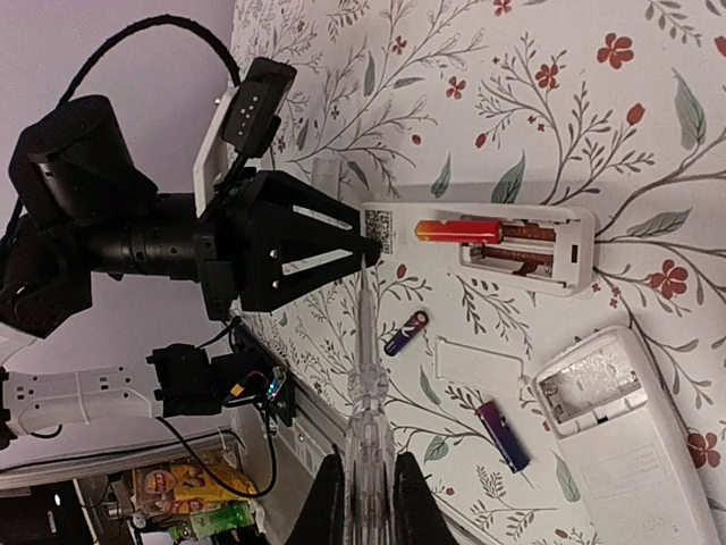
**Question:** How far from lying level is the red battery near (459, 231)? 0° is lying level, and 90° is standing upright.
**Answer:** 13 degrees.

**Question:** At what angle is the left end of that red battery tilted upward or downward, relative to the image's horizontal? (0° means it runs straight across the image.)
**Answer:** 1 degree up.

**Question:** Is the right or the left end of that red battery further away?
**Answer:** Left.

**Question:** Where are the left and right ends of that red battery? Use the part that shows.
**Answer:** (415, 231) and (503, 232)

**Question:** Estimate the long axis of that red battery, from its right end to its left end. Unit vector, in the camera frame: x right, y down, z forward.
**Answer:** x=-0.74, y=-0.07, z=0.66

